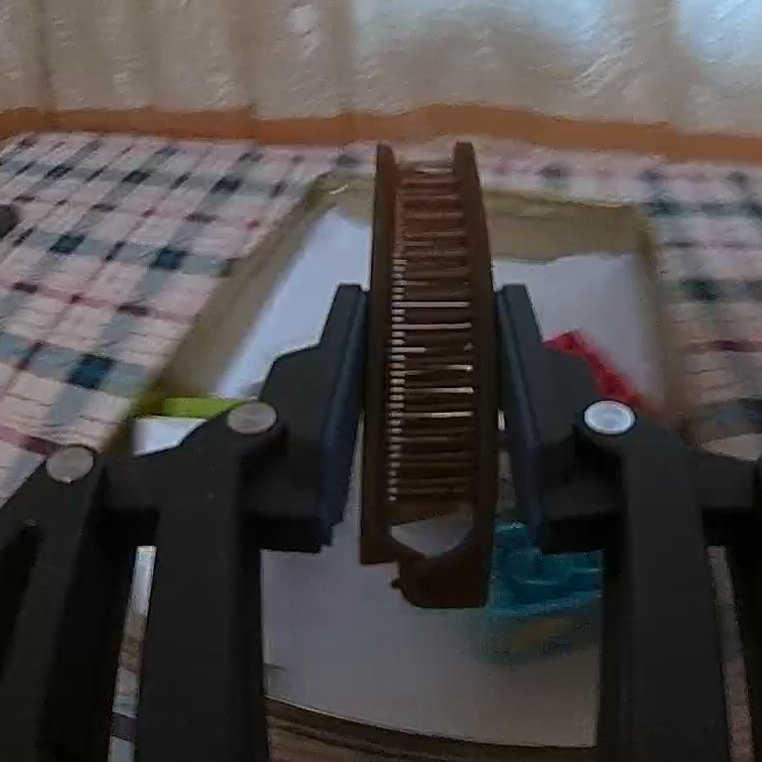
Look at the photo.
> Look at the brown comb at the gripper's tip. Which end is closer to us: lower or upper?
lower
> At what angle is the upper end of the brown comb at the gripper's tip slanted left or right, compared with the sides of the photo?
right by 1°
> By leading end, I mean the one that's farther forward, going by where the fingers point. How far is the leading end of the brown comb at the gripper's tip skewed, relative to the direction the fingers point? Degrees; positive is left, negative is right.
-1
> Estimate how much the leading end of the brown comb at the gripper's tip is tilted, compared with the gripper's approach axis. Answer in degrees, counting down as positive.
-30
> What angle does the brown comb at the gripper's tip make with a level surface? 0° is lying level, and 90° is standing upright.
22°
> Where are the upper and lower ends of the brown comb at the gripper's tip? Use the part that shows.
(434, 143) and (426, 607)
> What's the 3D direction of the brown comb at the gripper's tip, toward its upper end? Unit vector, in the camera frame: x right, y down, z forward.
x=0.06, y=-0.92, z=0.38
